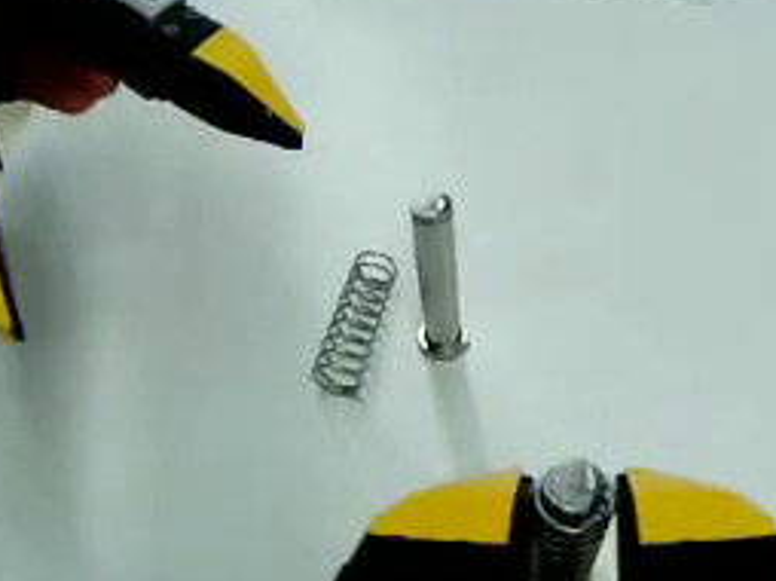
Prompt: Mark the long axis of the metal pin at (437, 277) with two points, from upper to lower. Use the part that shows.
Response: (431, 194) and (444, 359)

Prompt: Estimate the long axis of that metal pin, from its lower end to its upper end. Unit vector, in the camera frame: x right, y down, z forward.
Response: [-0.10, -0.68, -0.73]

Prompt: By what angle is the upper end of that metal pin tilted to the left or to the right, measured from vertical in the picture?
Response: to the left by 5°

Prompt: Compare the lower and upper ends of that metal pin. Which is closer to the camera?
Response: the upper end

